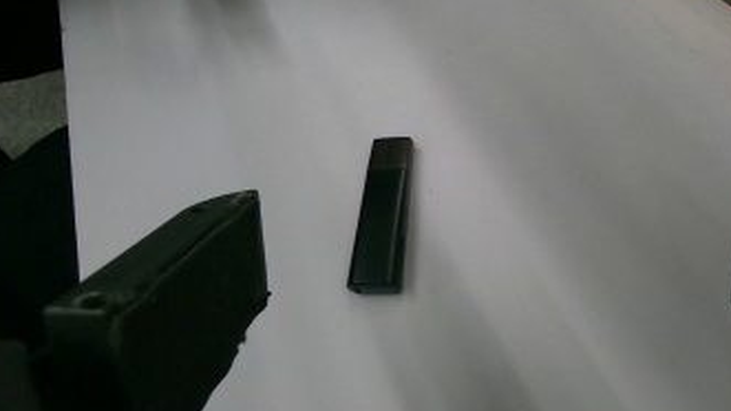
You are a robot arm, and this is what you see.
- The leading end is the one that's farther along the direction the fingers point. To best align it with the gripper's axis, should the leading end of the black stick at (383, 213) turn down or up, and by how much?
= turn it down by 38°
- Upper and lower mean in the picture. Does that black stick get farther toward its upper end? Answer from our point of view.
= yes
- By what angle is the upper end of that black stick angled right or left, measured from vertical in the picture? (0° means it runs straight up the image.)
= right by 8°
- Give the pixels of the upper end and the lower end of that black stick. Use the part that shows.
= (394, 135) and (372, 294)
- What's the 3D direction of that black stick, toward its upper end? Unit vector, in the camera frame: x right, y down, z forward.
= x=0.13, y=-0.87, z=0.48
